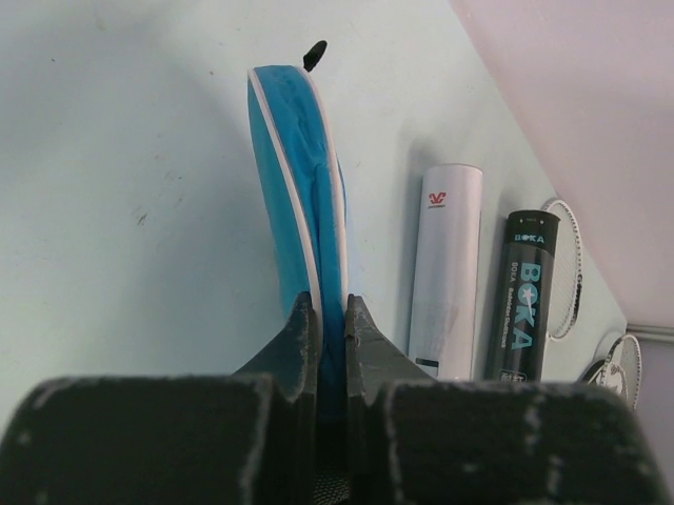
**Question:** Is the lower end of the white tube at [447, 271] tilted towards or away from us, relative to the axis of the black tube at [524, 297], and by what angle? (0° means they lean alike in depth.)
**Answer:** 10° away.

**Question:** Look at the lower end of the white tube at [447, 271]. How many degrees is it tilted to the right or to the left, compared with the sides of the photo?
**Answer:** 3° left.

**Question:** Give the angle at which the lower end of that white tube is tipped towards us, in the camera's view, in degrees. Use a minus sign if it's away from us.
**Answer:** 3

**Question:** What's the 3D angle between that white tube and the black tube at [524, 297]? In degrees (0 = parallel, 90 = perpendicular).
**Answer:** 11°.

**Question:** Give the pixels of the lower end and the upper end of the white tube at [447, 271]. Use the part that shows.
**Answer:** [441, 379] and [453, 164]

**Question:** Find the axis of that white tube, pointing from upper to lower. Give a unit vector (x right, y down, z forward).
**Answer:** (-0.08, 0.99, -0.08)

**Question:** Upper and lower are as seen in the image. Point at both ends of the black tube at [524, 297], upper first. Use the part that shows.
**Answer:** [533, 210] and [514, 385]

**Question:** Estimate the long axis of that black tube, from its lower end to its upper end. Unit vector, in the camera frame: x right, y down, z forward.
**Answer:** (0.20, -0.95, 0.23)

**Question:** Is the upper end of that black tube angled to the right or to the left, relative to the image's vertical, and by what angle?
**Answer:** 6° right.

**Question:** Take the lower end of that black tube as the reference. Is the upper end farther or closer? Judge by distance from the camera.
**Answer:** Farther.

